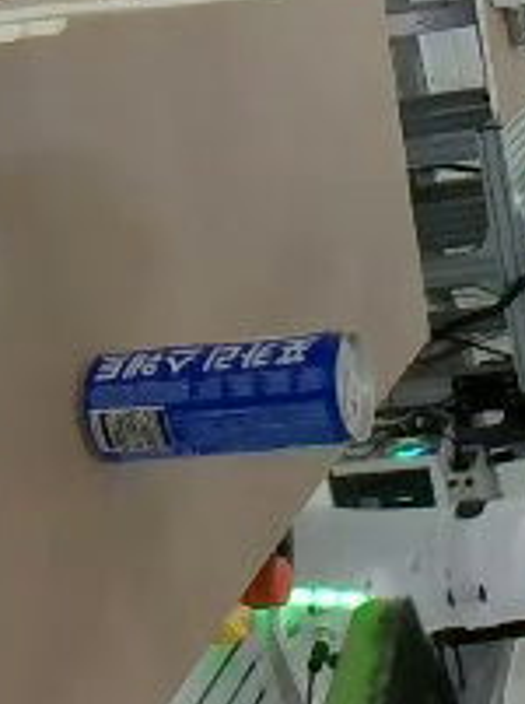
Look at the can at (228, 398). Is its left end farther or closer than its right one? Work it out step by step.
Ends: left (84, 410); right (372, 385)
Axis, right to left (right, down, forward): (-0.93, 0.09, 0.35)
Result: Farther.
